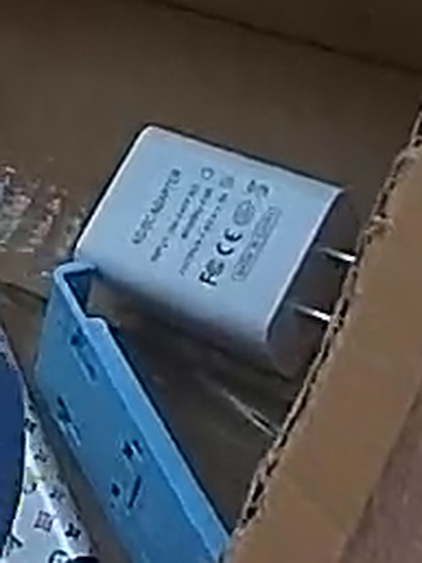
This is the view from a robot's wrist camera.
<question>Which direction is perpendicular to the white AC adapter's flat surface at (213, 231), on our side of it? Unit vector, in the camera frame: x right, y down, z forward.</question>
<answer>[-0.33, -0.39, -0.86]</answer>
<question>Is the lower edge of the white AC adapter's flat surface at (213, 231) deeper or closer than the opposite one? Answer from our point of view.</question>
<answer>closer</answer>
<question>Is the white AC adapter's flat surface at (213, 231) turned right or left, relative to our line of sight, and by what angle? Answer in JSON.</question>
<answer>{"direction": "left", "degrees": 21}</answer>
